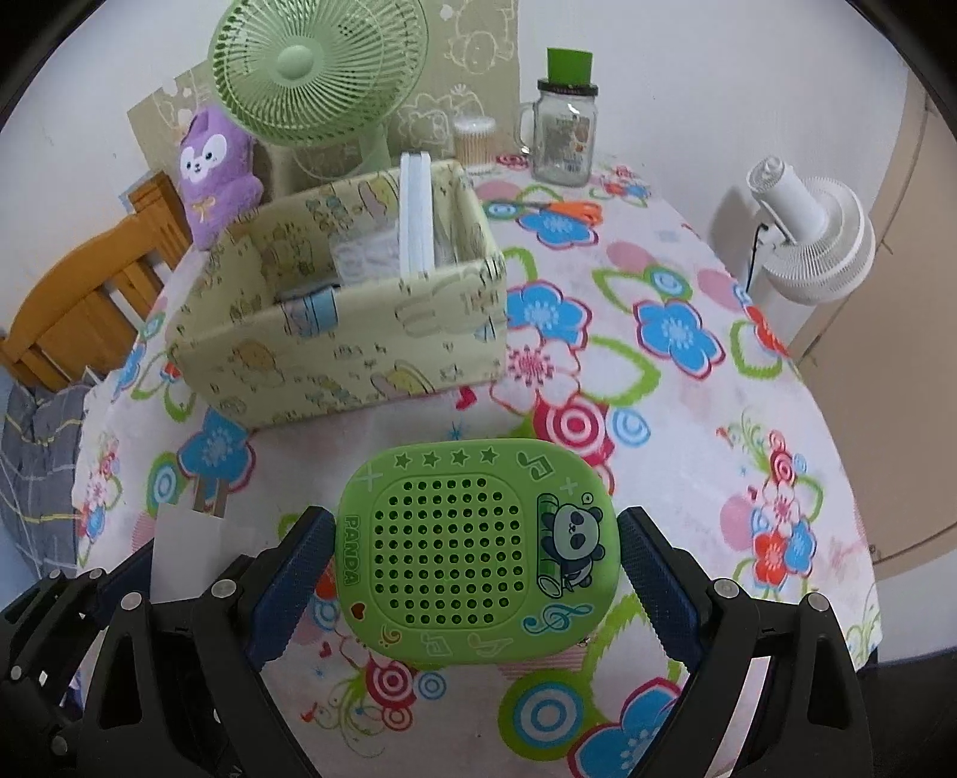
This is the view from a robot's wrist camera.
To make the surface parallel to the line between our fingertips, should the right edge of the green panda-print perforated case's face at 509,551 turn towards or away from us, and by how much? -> Turn it away from us by 3 degrees.
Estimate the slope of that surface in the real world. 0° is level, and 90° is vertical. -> 5 degrees.
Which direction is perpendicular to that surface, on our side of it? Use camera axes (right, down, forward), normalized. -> (-0.04, -0.49, -0.87)
